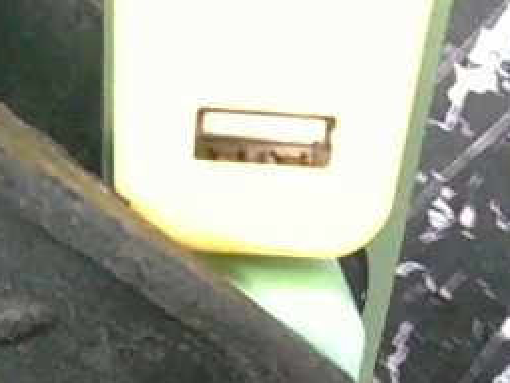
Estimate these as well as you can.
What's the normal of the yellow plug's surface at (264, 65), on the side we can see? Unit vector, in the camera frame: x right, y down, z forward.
x=0.03, y=0.28, z=-0.96
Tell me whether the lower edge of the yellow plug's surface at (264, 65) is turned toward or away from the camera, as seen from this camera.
away
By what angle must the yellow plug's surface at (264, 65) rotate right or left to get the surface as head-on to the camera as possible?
turn it left by 2°
